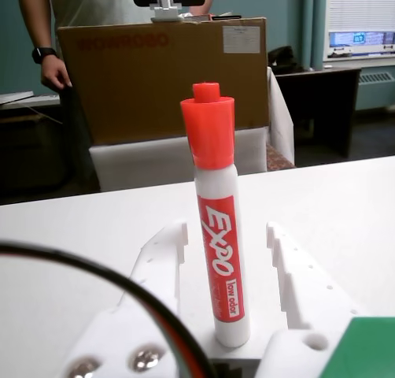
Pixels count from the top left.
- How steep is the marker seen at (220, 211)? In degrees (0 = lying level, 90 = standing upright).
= 88°.
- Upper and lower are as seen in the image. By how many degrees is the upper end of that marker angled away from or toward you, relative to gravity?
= Away from me by 2°.
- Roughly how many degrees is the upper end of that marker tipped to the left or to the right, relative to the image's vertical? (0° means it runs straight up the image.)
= To the left by 6°.
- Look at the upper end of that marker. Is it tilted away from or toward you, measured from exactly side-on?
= Toward me.
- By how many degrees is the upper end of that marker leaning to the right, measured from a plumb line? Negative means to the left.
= 1
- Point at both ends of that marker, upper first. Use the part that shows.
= (206, 83) and (234, 347)
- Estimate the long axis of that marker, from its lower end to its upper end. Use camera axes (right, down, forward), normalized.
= x=-0.13, y=-0.89, z=-0.44
